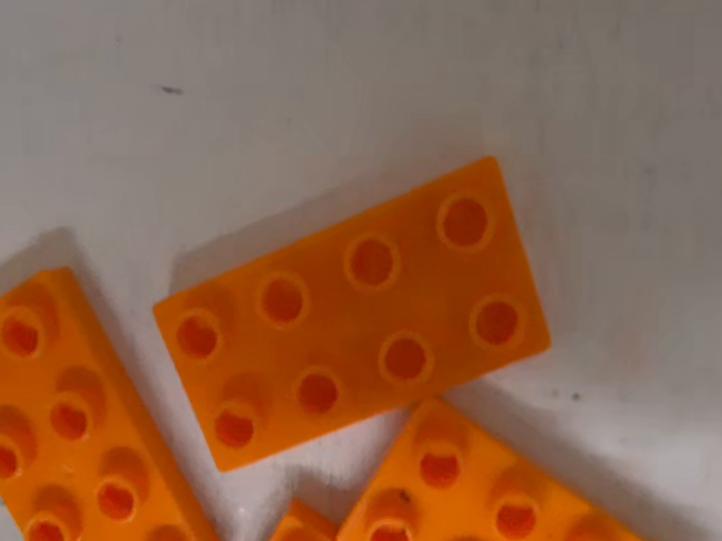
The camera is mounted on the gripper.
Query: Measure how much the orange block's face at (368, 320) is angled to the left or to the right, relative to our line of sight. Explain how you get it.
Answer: Normal (right, down, forward): x=-0.02, y=0.10, z=-0.99
Result: To the left by 1°.
